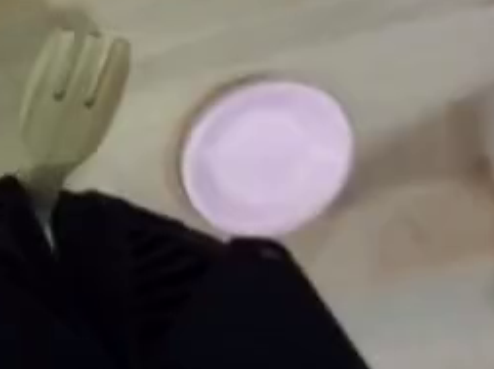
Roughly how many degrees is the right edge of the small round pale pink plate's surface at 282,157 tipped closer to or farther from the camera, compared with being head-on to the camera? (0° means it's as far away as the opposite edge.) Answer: farther from the camera by 30 deg
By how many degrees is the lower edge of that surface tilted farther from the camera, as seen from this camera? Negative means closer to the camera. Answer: 19
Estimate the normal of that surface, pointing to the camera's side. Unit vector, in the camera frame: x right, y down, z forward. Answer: [0.44, 0.32, -0.84]
